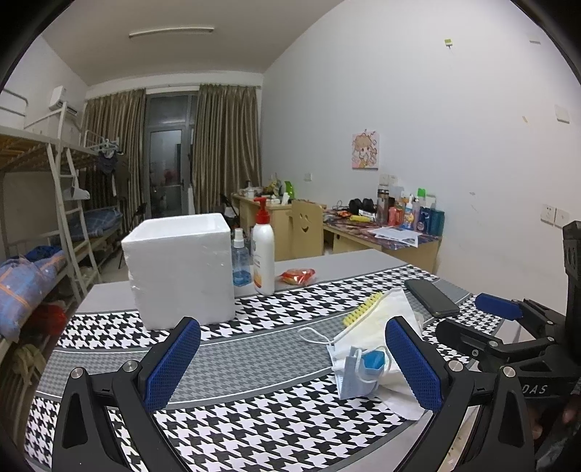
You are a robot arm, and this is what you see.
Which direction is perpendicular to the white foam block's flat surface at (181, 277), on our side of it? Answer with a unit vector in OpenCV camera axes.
(0.39, 0.25, -0.89)
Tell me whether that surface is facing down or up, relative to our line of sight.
down
